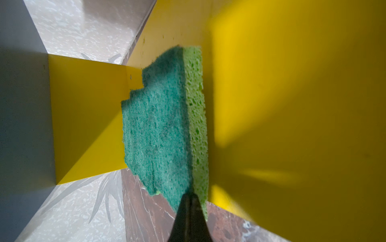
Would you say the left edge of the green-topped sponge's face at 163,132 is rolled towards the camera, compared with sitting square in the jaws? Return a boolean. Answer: False
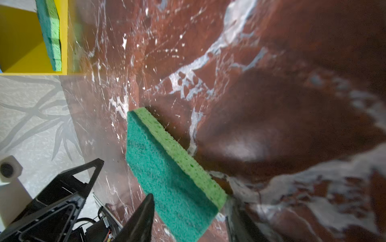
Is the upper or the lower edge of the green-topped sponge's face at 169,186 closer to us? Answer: Upper
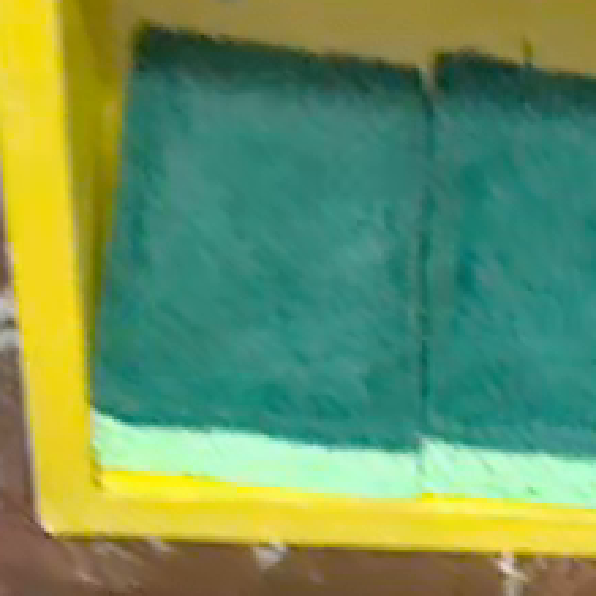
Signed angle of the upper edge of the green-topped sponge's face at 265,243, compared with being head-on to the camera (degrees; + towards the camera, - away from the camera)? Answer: -48
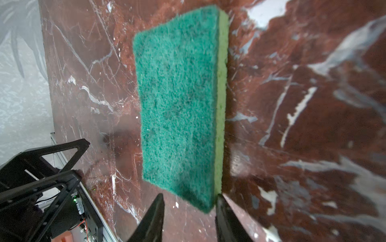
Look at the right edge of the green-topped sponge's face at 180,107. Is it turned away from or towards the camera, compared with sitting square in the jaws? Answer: Towards
